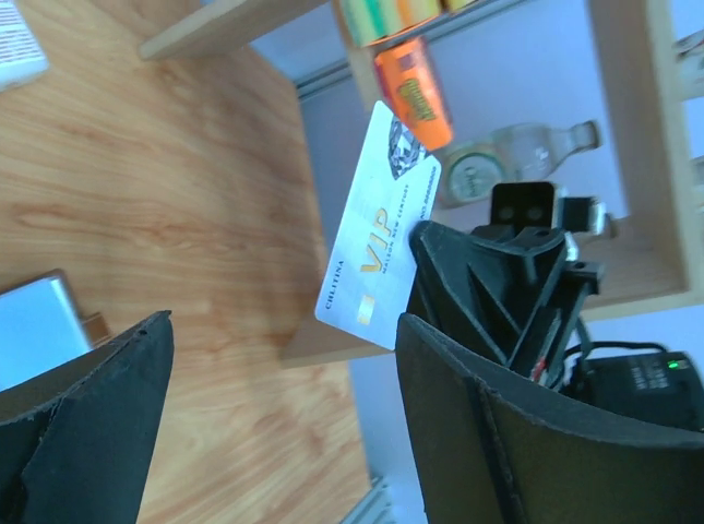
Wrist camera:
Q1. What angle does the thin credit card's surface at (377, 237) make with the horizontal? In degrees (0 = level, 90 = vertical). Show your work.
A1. Normal (right, down, forward): x=0.77, y=0.07, z=-0.64
Up: x=0.92, y=-0.23, z=-0.32
Result: 27°

